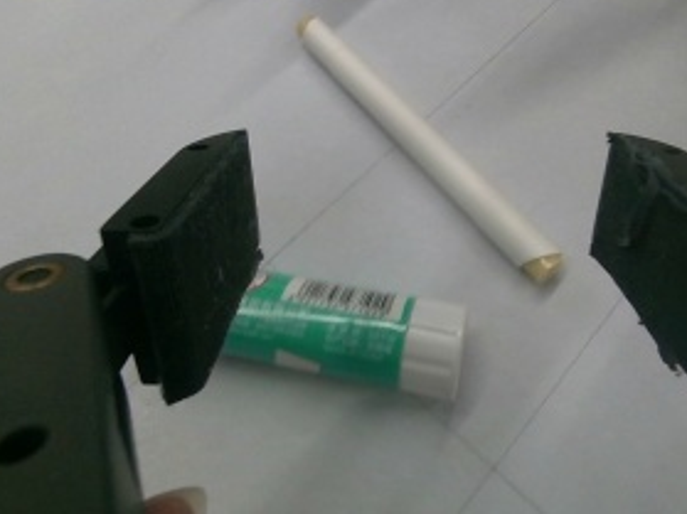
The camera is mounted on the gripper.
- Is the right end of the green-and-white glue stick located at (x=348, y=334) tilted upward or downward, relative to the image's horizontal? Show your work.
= Ends: right (x=462, y=362); left (x=234, y=306)
Result: Downward
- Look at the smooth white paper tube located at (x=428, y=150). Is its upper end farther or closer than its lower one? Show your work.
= Ends: upper (x=301, y=21); lower (x=552, y=276)
Axis, lower to upper (right, down, forward): (-0.53, -0.71, 0.48)
Result: Farther
